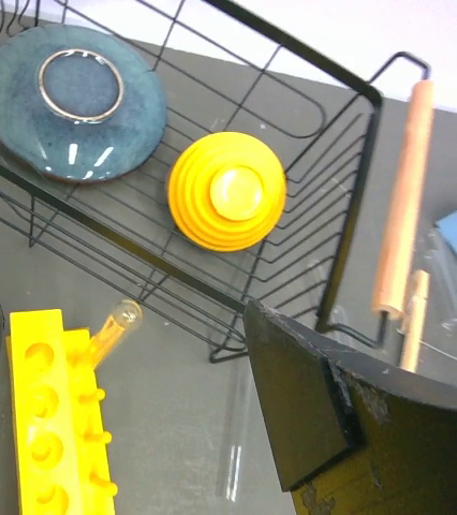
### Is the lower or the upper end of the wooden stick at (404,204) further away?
Upper.

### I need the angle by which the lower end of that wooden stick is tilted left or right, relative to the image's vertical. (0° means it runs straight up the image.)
10° left.

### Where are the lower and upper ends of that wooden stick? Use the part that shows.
(385,317) and (426,80)

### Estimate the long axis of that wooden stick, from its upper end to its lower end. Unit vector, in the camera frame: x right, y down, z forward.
[-0.31, 0.77, -0.56]

